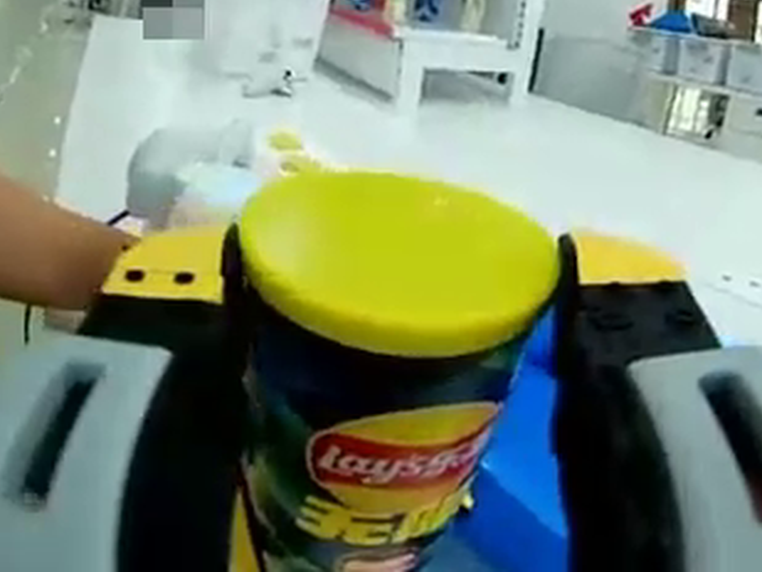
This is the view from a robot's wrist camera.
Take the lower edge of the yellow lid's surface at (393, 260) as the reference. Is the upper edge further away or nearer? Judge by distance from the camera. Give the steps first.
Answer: Normal (right, down, forward): (0.07, -0.76, -0.64)
Result: Further away
